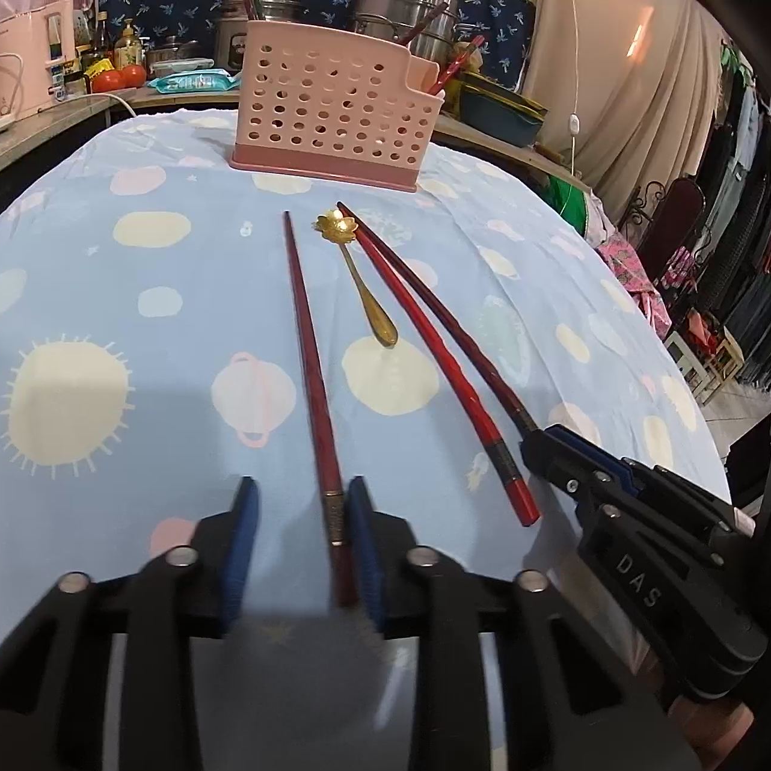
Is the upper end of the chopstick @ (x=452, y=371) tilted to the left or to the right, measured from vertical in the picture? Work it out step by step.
Ends: upper (x=353, y=228); lower (x=533, y=524)
Result: To the left.
